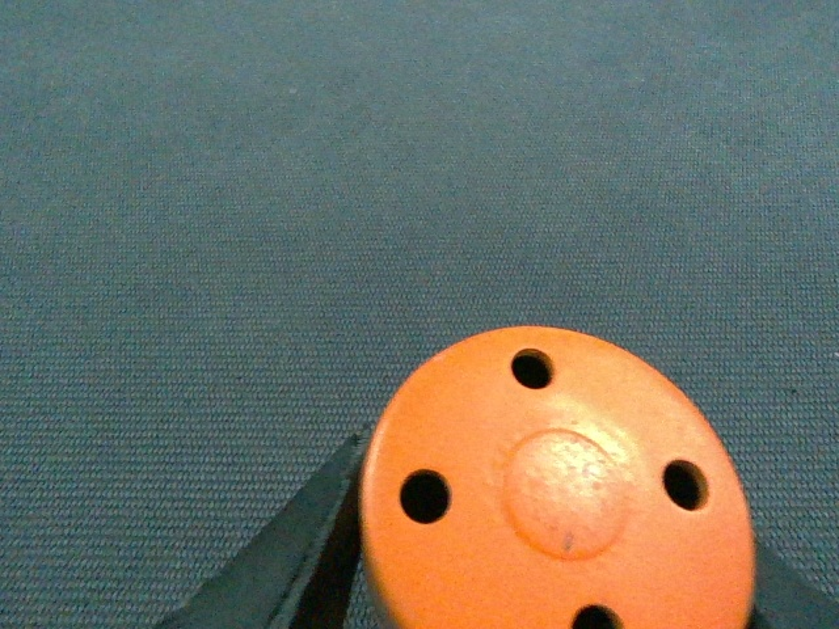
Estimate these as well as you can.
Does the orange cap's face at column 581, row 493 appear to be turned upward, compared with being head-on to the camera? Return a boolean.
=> True
